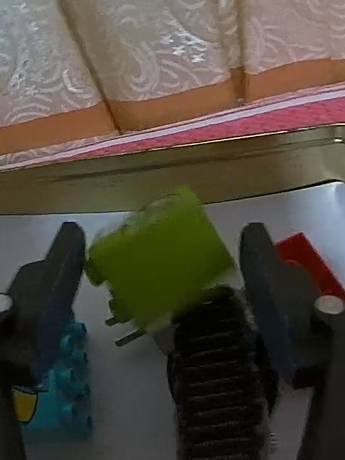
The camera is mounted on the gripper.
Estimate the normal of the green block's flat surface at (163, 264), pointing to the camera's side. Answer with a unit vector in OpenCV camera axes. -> [0.16, 0.13, -0.98]
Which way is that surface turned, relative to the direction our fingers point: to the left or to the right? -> right
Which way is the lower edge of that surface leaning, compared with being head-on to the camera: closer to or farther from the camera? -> farther
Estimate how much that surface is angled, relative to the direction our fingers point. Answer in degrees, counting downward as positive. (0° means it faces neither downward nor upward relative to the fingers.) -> -22
